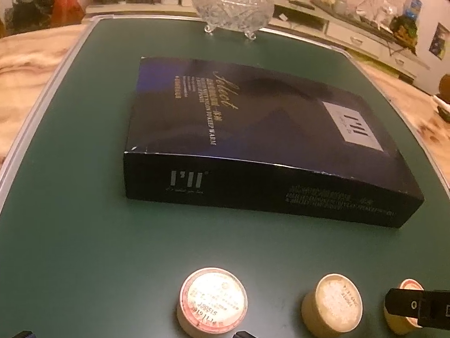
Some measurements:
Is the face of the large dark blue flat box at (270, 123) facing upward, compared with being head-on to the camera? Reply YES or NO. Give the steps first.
Normal (right, down, forward): [0.20, -0.70, -0.68]
Result: YES
